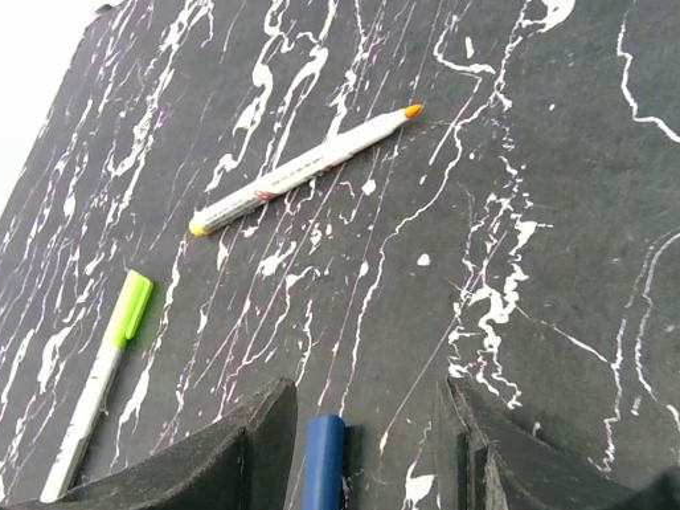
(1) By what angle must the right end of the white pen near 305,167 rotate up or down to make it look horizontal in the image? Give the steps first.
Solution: Ends: right 420,105; left 190,229
Result: turn it 28° down
